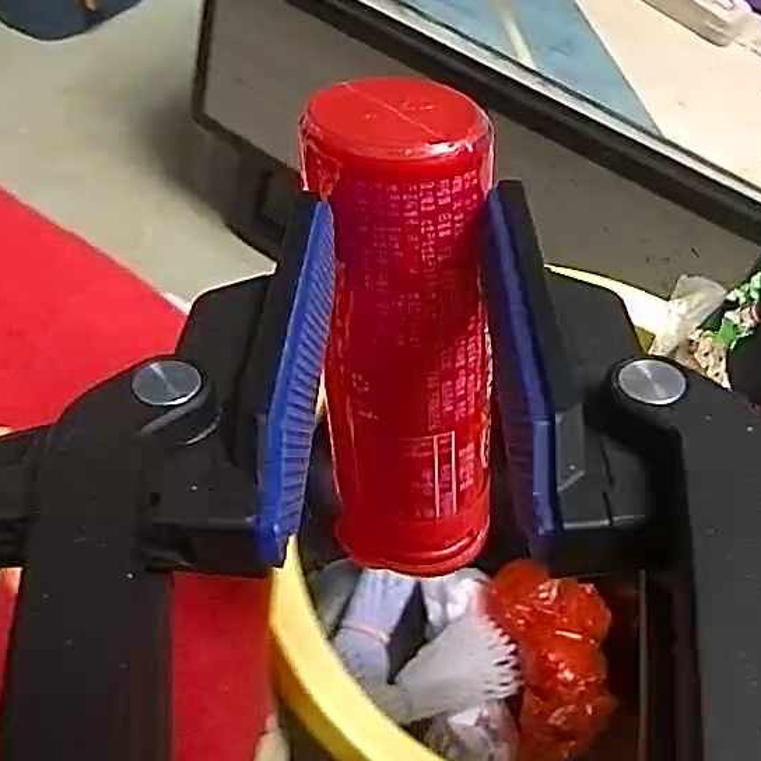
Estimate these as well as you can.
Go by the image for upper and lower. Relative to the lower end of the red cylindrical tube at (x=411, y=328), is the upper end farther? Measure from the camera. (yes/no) no
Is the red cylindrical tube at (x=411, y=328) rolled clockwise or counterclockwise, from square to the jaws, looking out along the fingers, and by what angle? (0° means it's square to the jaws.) 3 degrees counterclockwise
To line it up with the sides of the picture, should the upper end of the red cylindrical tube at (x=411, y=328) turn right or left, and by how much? turn it 3 degrees right
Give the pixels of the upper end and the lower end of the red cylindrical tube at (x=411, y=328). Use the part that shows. (x=399, y=77) and (x=423, y=576)
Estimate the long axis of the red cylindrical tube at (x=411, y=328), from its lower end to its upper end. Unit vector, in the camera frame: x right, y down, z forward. (-0.06, -0.79, -0.61)
